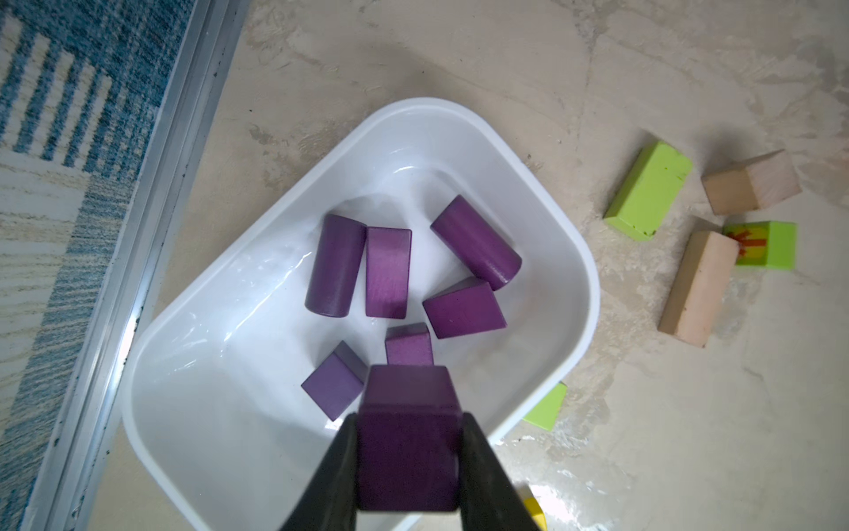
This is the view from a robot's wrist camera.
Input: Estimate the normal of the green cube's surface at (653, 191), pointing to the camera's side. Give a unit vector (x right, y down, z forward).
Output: x=0.06, y=0.03, z=-1.00
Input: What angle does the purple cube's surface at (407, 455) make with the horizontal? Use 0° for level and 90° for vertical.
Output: 3°
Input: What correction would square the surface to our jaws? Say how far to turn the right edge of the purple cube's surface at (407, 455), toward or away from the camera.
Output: Turn it away from the camera by 1°
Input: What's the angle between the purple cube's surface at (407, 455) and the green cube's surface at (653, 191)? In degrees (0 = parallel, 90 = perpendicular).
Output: 3°
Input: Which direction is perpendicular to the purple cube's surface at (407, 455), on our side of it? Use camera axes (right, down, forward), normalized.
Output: x=0.02, y=0.00, z=-1.00
